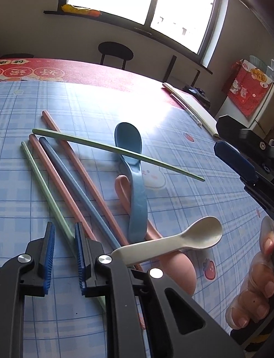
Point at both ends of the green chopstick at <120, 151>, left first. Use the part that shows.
<32, 130> and <204, 180>
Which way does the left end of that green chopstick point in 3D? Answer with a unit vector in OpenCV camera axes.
[-0.90, -0.25, -0.35]
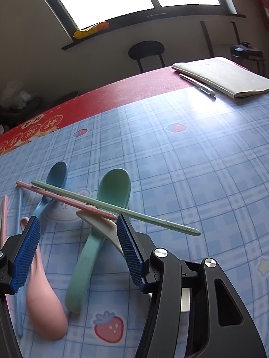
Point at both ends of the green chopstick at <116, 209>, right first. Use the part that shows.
<200, 233> and <31, 181>
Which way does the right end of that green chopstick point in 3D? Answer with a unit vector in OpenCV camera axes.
[0.90, 0.17, -0.39]
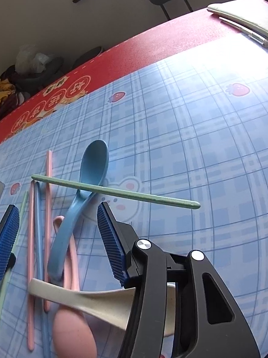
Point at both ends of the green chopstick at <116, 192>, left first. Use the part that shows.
<31, 176> and <200, 206>
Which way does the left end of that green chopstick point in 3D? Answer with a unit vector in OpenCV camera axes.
[-0.88, -0.10, 0.47]
